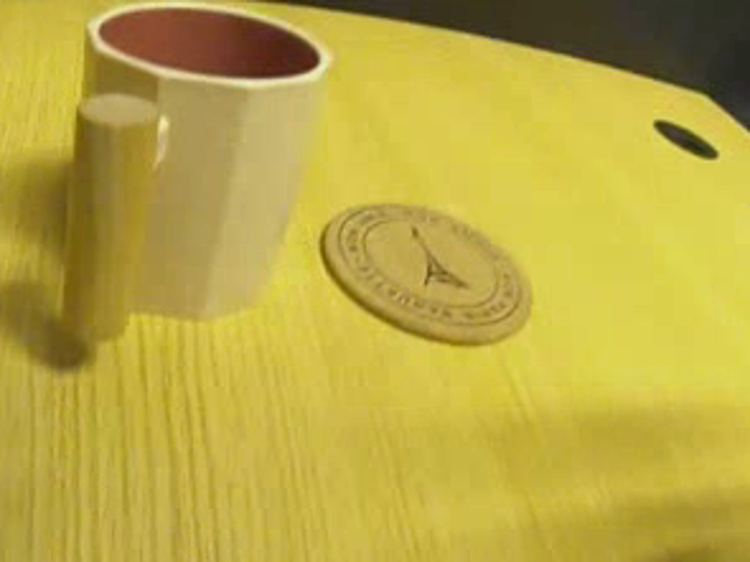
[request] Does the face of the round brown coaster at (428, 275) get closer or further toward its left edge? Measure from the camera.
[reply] closer
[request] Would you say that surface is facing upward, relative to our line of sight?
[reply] yes
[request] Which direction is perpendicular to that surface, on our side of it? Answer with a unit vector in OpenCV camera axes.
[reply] x=0.33, y=-0.73, z=-0.60
